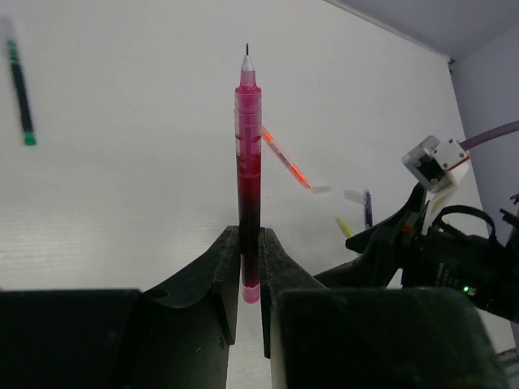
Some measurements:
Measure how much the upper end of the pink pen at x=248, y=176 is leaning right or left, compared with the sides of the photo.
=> 0°
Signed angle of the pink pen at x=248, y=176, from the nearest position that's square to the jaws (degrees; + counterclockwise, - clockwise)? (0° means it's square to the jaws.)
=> -1
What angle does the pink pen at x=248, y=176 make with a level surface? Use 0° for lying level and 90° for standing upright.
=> 42°
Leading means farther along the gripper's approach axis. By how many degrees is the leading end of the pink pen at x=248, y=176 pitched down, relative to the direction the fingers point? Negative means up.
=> -72
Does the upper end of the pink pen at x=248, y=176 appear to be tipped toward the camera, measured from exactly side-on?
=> Yes
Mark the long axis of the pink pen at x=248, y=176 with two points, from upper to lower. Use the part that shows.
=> x=247, y=44 and x=249, y=302
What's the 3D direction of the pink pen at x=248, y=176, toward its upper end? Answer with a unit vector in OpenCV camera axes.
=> (0.01, -0.85, -0.53)
